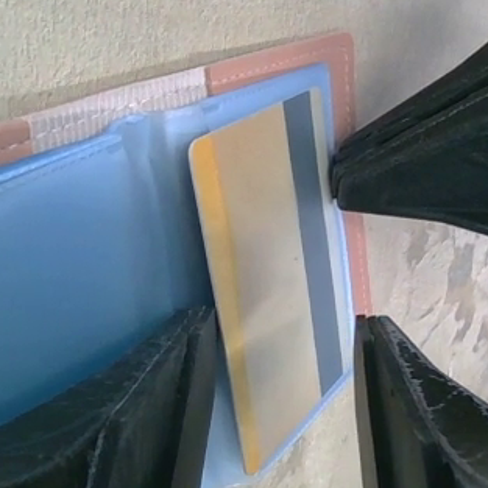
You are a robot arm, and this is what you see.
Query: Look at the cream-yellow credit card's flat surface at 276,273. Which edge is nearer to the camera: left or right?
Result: left
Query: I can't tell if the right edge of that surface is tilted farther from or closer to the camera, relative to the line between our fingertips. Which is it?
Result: farther
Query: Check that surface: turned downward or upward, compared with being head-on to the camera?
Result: down
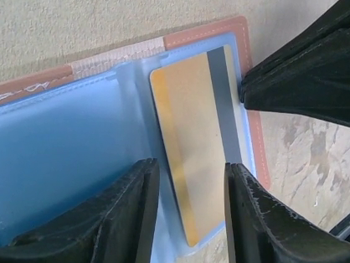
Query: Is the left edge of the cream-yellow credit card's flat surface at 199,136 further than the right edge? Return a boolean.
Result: false
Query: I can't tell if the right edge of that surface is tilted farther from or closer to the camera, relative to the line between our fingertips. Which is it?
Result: farther
